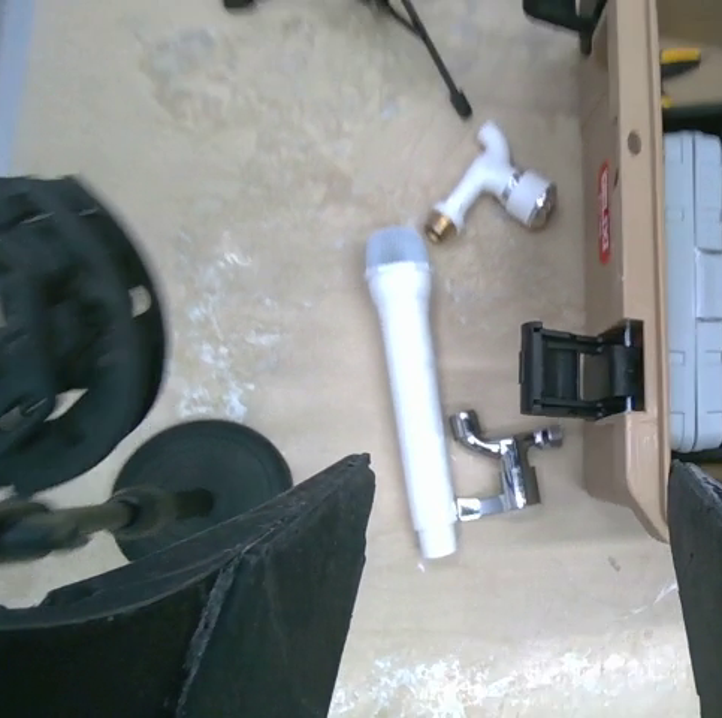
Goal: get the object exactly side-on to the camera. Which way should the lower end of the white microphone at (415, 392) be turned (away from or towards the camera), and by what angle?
Turn it away from the camera by 1°.
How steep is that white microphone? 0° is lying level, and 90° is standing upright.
5°.
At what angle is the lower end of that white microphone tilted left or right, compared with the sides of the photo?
Right by 9°.
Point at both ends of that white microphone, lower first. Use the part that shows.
(440, 557) and (390, 227)
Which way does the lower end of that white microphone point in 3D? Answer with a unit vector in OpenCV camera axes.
(0.14, 0.99, -0.08)
